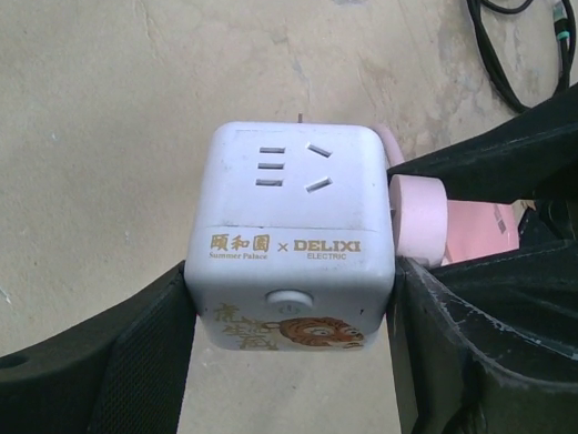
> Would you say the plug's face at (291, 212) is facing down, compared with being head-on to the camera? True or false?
False
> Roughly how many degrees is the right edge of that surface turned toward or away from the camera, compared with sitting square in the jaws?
Away from the camera by 2°
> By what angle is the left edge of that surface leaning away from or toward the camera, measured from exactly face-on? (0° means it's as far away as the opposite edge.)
0°
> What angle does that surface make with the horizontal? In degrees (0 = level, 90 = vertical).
39°
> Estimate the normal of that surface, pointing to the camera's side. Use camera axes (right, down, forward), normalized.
(-0.01, -0.54, -0.84)
